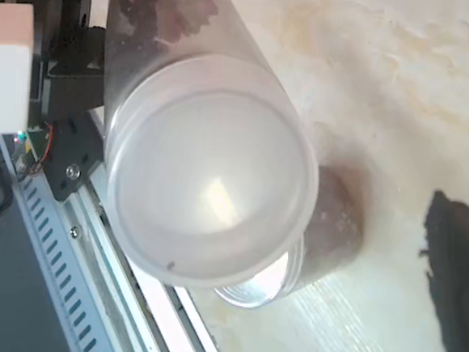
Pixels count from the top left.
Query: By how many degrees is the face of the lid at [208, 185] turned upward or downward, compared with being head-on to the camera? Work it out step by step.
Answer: Normal (right, down, forward): x=0.14, y=0.50, z=-0.85
Result: down by 31°
